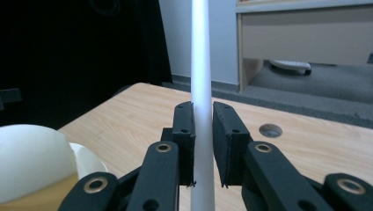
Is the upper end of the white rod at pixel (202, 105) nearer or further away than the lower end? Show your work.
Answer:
Ends: upper (200, 0); lower (205, 210)
Axis, lower to upper (right, down, forward): x=0.00, y=-0.97, z=0.25
Result: further away
